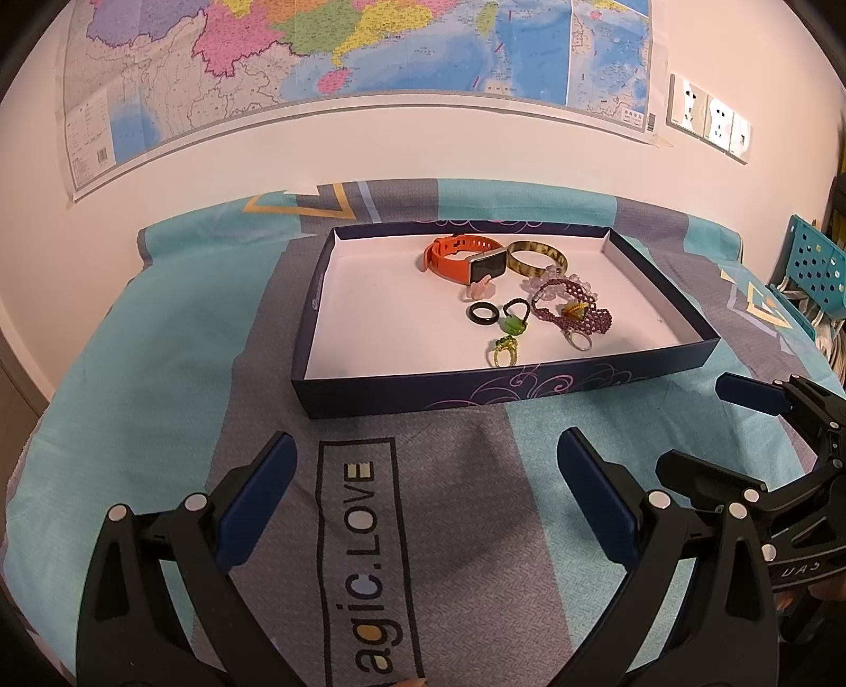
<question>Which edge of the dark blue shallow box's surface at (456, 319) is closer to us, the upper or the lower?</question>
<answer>Lower</answer>
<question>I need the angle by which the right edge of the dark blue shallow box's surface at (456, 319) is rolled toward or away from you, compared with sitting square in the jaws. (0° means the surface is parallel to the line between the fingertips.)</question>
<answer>0°</answer>
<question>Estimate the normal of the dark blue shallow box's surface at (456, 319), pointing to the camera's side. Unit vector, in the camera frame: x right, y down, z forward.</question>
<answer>[0.01, -0.71, -0.70]</answer>
